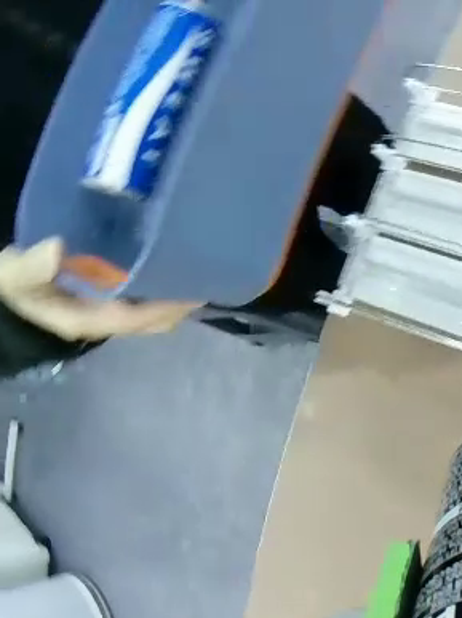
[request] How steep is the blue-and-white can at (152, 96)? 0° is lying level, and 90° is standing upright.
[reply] 2 degrees
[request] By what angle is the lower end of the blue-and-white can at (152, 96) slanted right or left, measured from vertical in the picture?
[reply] left by 23 degrees
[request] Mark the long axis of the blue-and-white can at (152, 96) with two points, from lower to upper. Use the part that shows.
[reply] (115, 195) and (199, 1)
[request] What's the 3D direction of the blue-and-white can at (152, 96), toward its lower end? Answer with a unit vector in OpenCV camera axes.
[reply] x=-0.27, y=0.96, z=0.09
